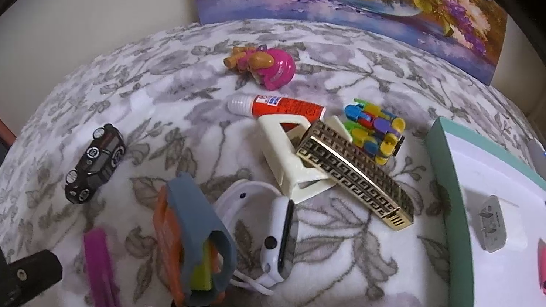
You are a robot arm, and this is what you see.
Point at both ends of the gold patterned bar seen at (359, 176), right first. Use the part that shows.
(410, 225) and (304, 133)
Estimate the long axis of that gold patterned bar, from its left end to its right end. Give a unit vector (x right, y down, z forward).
[0.83, 0.55, 0.02]
